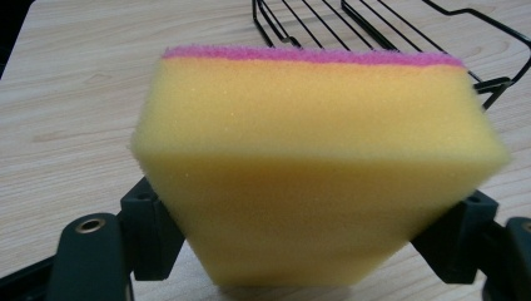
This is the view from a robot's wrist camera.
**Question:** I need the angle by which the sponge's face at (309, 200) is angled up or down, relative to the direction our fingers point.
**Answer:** 34 degrees down

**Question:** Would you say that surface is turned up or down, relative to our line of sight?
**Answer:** down

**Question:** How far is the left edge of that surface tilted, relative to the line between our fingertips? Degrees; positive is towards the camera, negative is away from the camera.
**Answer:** 0

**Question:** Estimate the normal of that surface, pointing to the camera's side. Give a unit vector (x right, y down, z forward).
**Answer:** (0.00, 0.79, -0.62)

